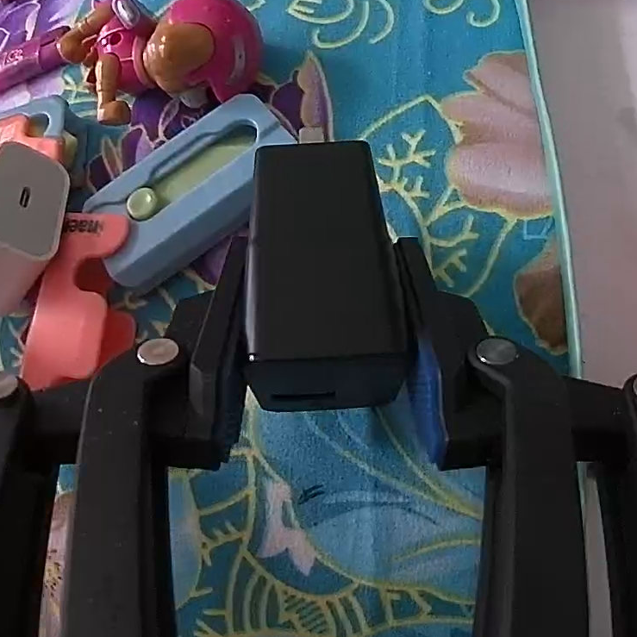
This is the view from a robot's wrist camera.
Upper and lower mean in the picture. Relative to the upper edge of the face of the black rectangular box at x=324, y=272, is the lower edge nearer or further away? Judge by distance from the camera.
nearer
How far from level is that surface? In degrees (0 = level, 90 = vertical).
17°
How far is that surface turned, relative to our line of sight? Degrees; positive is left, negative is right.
3
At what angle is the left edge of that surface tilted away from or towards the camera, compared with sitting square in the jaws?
3° away from the camera
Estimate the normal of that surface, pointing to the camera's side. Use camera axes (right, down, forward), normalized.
[-0.06, -0.46, -0.89]
